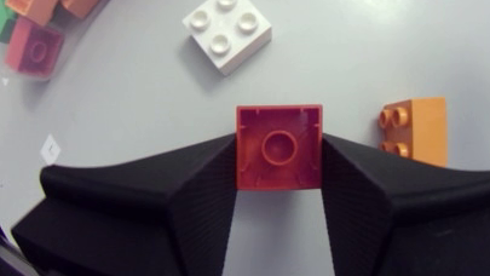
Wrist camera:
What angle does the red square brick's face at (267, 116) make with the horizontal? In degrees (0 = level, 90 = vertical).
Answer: 1°
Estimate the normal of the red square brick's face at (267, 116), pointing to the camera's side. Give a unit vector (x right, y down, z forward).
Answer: x=-0.09, y=0.06, z=-0.99
